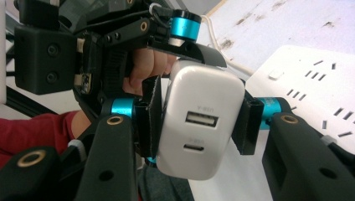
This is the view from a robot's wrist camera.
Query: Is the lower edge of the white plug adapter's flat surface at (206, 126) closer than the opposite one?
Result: no
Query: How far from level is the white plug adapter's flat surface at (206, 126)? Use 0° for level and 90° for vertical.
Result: 68°
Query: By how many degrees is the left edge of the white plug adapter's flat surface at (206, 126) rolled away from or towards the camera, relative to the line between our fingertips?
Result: away from the camera by 1°
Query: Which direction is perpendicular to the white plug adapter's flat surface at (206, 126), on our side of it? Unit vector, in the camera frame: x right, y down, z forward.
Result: (-0.01, 0.25, -0.97)
